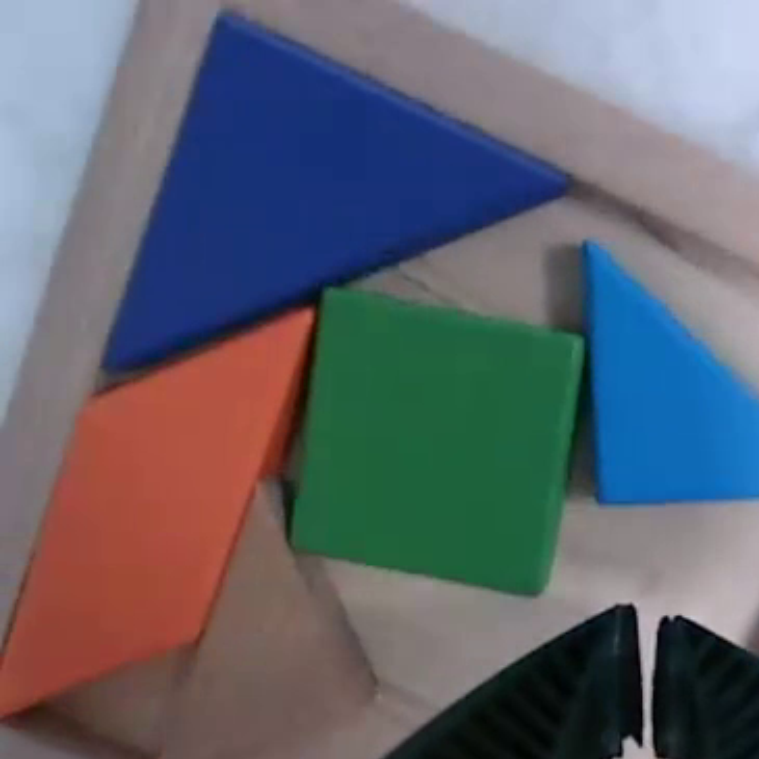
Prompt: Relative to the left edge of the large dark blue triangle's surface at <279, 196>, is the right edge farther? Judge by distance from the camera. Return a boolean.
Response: False

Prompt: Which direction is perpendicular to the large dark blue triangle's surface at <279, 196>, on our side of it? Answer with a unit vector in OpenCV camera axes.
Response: x=-0.43, y=0.08, z=-0.90

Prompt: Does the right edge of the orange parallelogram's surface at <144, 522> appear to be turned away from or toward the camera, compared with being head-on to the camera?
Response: Toward.

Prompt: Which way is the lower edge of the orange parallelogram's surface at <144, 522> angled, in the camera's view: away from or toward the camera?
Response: Away.

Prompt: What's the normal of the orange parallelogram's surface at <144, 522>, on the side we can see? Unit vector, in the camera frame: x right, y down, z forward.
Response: x=-0.36, y=0.07, z=-0.93

